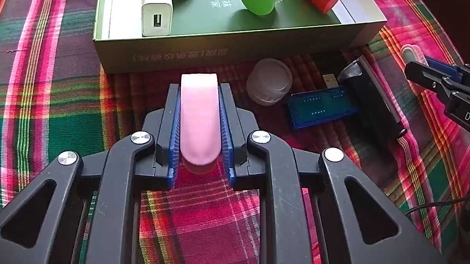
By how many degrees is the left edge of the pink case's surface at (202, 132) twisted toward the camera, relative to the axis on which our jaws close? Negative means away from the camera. 5
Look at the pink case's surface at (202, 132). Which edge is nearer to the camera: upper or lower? lower
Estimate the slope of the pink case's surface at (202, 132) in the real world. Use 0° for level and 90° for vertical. 8 degrees
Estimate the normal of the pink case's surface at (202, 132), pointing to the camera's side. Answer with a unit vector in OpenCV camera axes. x=0.24, y=-0.15, z=-0.96
